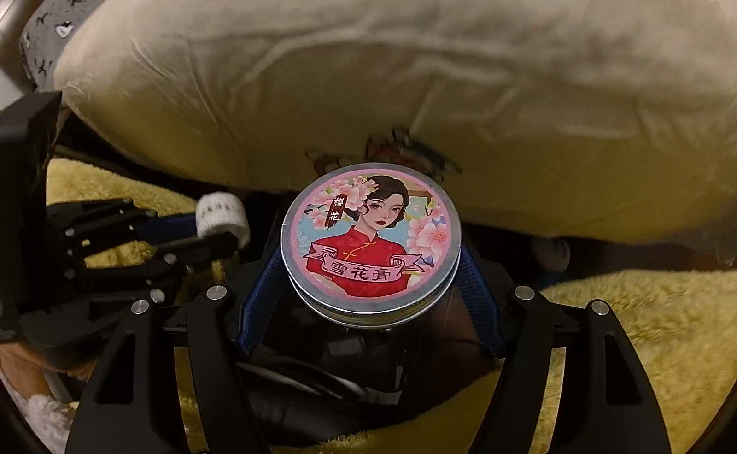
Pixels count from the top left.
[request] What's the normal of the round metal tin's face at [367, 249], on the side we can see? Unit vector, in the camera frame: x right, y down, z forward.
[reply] (-0.07, -0.56, -0.83)
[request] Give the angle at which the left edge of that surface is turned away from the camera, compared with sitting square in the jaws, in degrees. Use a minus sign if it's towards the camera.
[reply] 5
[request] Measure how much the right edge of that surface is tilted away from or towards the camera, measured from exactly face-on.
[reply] Towards by 5°
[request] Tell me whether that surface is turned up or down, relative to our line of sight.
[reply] Up
